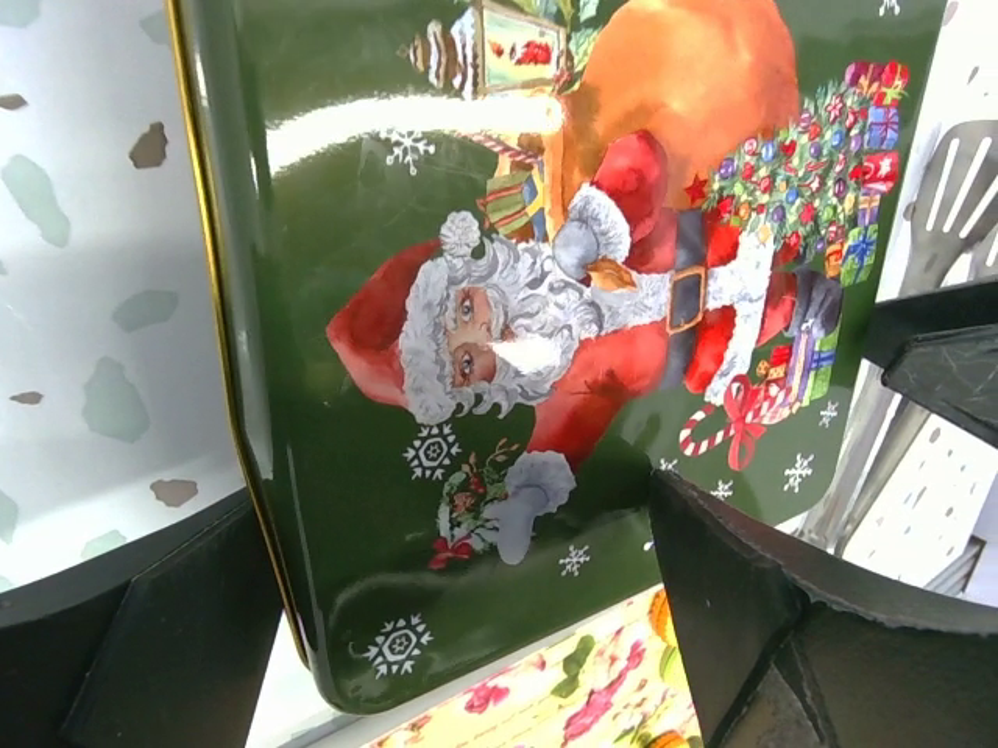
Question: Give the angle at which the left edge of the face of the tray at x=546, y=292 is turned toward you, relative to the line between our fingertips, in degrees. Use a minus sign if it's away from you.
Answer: 29

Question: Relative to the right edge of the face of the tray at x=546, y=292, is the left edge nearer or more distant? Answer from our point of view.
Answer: Nearer.

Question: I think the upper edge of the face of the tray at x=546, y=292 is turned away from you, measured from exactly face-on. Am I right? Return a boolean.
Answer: False

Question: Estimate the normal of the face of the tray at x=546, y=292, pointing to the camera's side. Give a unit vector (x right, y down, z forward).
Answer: (0.49, 0.31, -0.81)

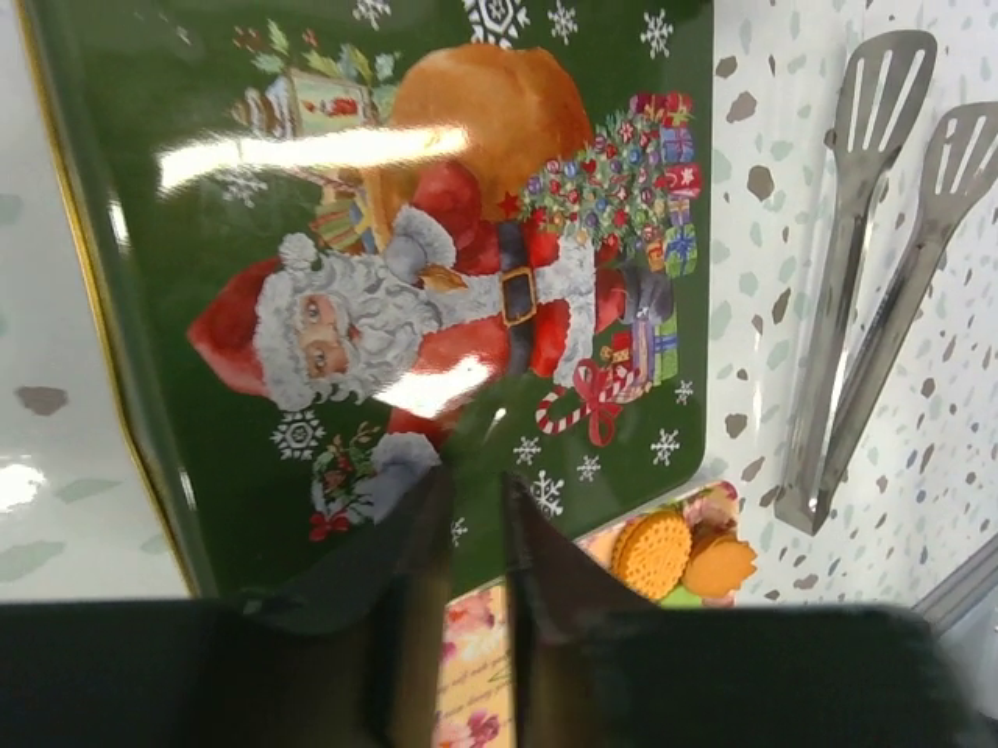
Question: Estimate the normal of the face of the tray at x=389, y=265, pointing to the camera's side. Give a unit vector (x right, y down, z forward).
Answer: (0.52, 0.21, -0.83)

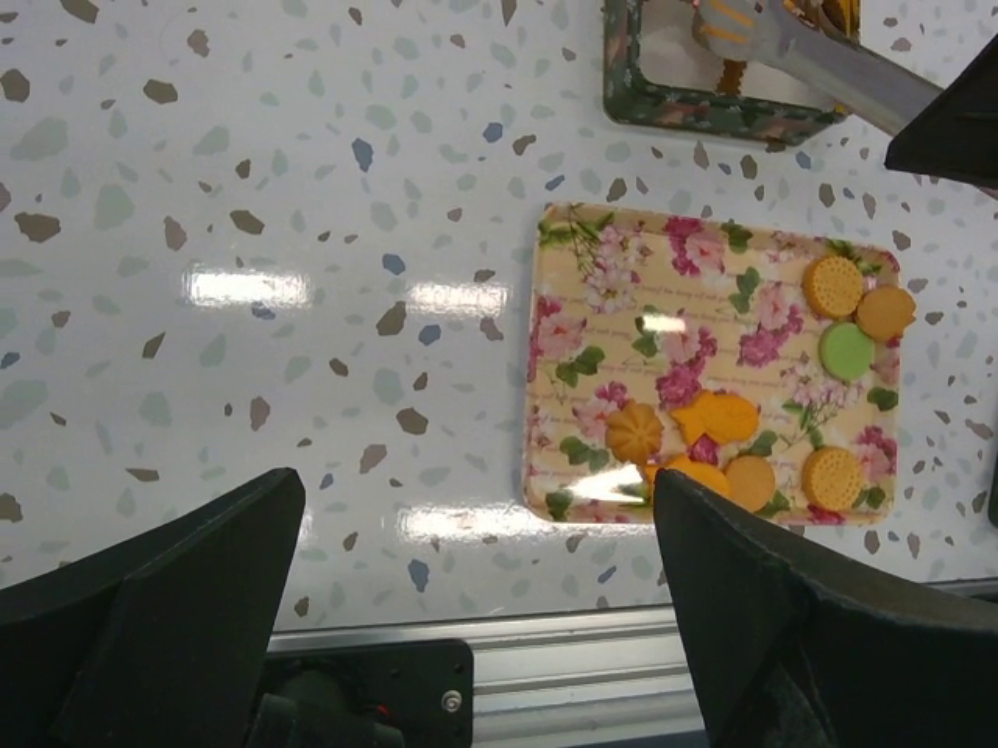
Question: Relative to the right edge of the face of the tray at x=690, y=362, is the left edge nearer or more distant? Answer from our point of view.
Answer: Nearer.

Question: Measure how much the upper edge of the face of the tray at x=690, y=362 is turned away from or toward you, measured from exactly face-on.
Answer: Away by 3 degrees.

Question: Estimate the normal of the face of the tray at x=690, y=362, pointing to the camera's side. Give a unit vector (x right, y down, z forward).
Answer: (0.21, -0.04, -0.98)

